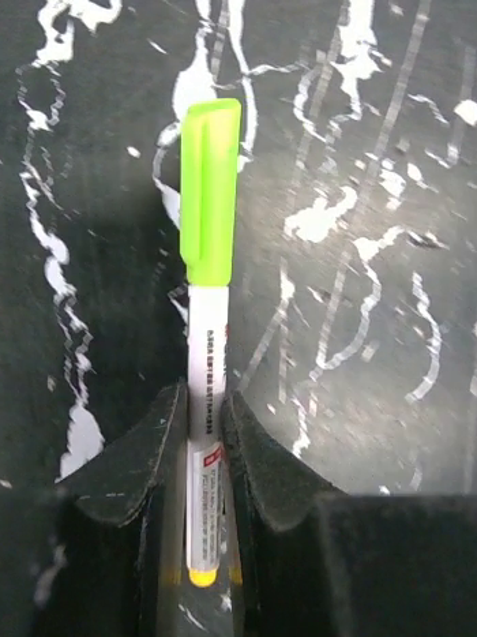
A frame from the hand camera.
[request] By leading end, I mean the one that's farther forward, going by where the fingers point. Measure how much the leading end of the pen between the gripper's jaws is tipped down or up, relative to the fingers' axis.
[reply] Up by 66 degrees
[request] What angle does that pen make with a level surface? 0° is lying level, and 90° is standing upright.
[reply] 17 degrees
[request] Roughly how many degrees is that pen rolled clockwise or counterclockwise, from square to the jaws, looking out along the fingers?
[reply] Clockwise by 1 degree
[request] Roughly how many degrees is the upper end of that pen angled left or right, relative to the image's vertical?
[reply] Right by 1 degree
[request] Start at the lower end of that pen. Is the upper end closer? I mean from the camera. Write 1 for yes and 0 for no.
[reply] 1
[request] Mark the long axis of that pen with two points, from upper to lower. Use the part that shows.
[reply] (212, 98) and (203, 585)
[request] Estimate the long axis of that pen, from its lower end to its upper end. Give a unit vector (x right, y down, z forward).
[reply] [0.04, -0.91, -0.42]
